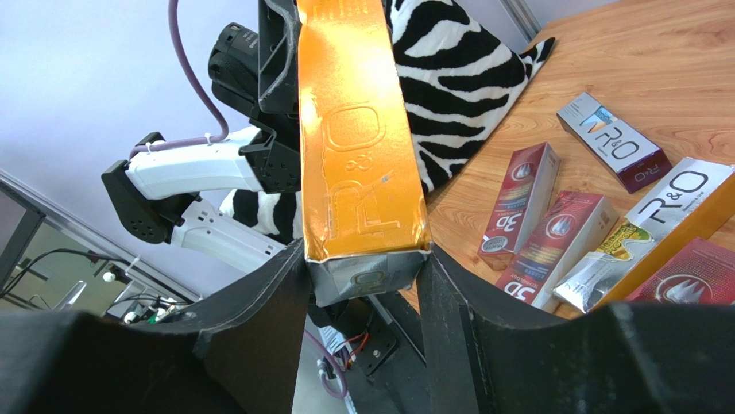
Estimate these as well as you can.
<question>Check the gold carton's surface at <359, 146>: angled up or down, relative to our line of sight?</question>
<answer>up</answer>
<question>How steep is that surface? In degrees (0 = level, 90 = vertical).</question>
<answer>50°</answer>
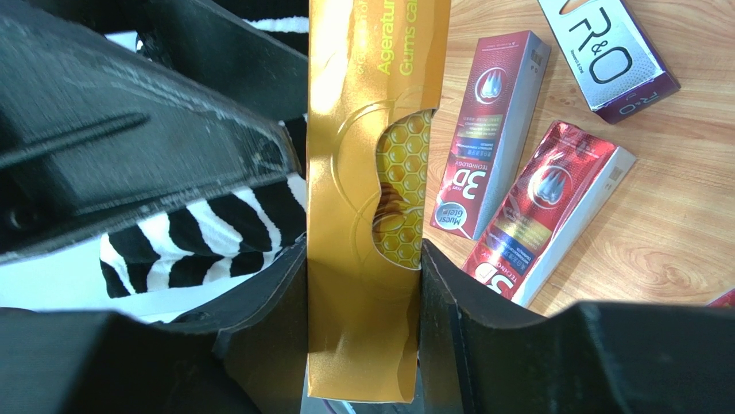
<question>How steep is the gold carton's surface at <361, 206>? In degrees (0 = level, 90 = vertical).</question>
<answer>54°</answer>
